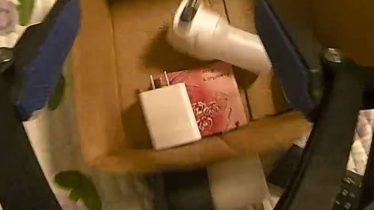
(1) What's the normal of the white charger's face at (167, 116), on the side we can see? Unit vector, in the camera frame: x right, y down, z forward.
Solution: x=-0.10, y=0.01, z=-1.00
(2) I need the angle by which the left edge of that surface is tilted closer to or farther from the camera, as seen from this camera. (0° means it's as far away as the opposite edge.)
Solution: Farther from the camera by 9 degrees
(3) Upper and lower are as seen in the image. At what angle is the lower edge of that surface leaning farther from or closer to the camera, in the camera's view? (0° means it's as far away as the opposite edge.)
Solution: Farther from the camera by 3 degrees
